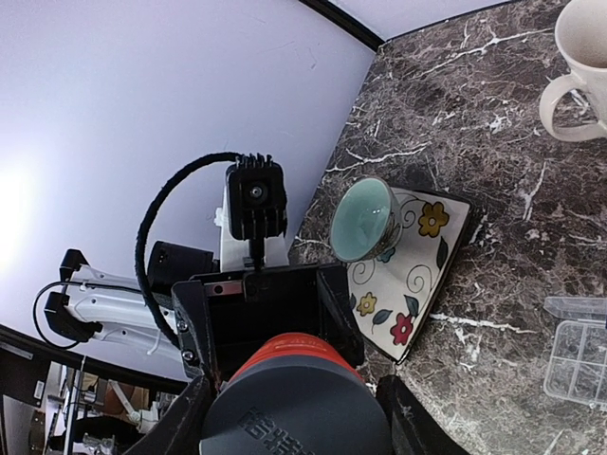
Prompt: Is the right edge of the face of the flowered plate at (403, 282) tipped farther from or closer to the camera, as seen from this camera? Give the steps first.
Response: Normal (right, down, forward): x=-0.83, y=-0.36, z=-0.43
Result: Closer

